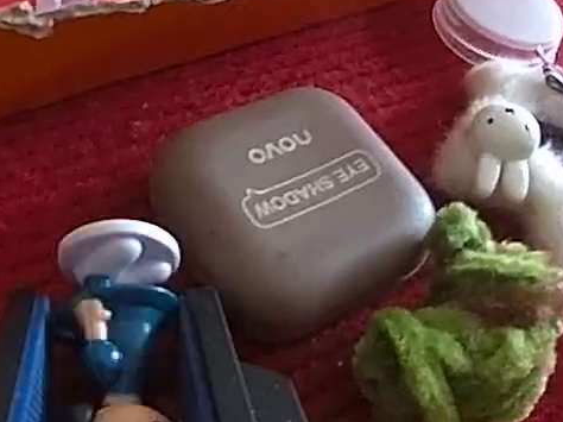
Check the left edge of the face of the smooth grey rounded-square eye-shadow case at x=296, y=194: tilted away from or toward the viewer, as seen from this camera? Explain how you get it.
Normal (right, down, forward): [0.19, -0.58, -0.79]
Result: Toward the viewer.

